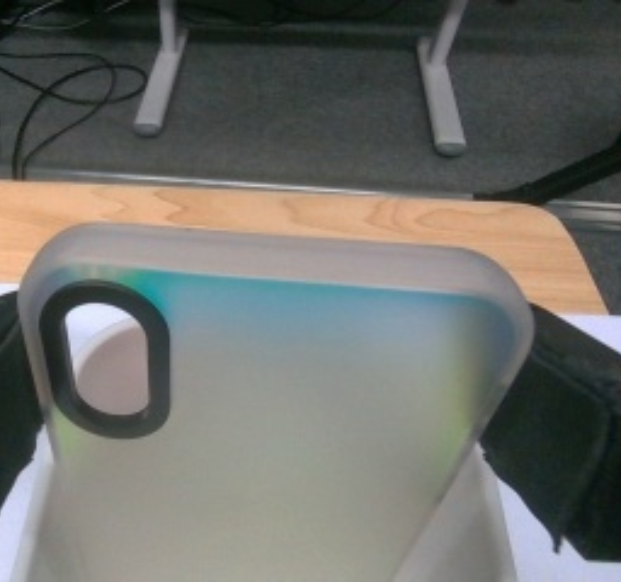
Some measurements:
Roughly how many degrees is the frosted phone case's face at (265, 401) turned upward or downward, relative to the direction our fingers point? 13° downward
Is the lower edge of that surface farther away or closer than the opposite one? Farther away
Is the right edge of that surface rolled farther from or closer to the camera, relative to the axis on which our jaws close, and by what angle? 4° closer to the camera
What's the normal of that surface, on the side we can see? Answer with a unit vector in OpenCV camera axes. x=0.12, y=0.51, z=-0.85
